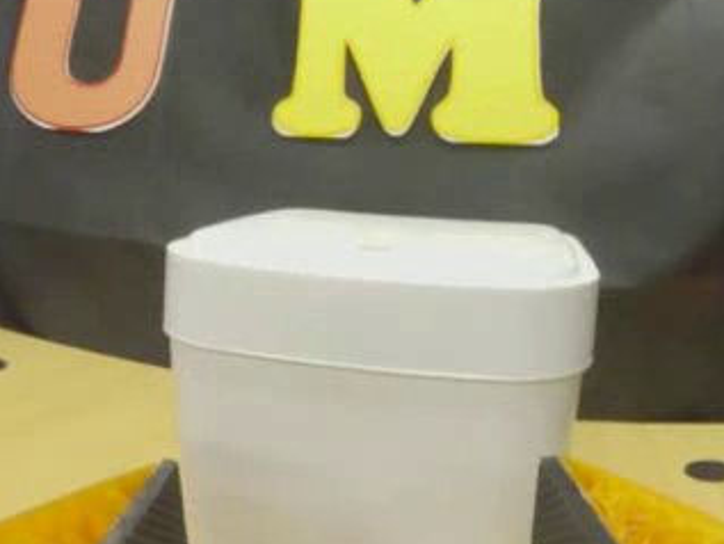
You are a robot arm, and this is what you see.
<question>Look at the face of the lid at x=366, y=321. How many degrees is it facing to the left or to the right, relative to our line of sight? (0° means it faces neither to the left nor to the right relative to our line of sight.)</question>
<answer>12 degrees left</answer>
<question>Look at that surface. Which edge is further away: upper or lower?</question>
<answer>Lower</answer>
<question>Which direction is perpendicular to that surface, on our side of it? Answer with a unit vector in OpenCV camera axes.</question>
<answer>x=-0.21, y=0.17, z=-0.96</answer>
